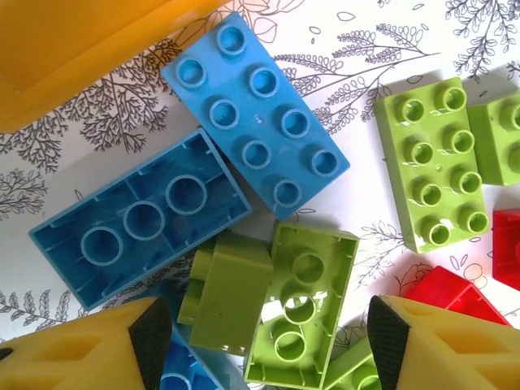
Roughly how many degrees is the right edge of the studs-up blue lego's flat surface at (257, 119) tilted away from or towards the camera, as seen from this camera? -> Away by 5 degrees
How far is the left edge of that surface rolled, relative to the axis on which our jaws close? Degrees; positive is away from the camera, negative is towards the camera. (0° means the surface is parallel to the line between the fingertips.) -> -6
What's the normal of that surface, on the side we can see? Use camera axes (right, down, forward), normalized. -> [0.09, 0.12, -0.99]
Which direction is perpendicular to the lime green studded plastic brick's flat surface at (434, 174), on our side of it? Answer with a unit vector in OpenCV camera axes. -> [0.05, 0.13, -0.99]
